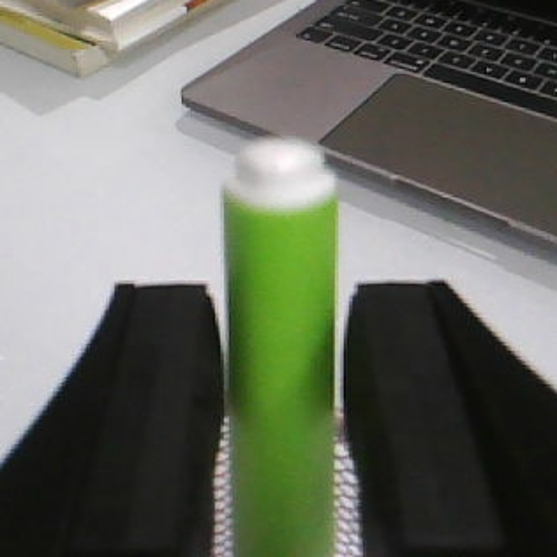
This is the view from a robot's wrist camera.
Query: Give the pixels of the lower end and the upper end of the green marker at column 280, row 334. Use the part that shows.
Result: column 285, row 556 and column 275, row 139
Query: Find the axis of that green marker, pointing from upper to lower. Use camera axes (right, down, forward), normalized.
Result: [0.02, 0.89, 0.45]
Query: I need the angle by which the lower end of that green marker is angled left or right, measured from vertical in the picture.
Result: Right by 1 degree.
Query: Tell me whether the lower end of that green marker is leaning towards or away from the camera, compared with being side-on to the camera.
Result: Away.
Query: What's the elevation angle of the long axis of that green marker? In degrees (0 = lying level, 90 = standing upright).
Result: 73 degrees.
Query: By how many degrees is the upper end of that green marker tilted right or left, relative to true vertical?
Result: Left by 2 degrees.
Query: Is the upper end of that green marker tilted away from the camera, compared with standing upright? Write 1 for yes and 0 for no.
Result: 1
